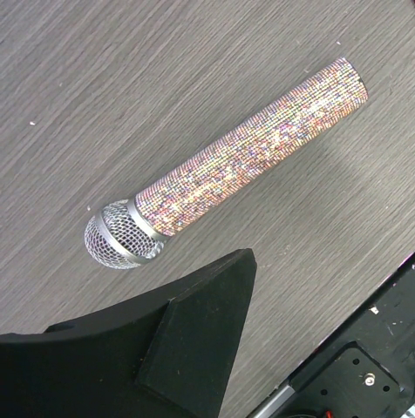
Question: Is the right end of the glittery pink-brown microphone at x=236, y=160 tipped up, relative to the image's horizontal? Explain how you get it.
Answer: Ends: right x=358, y=73; left x=96, y=260
Result: Yes.

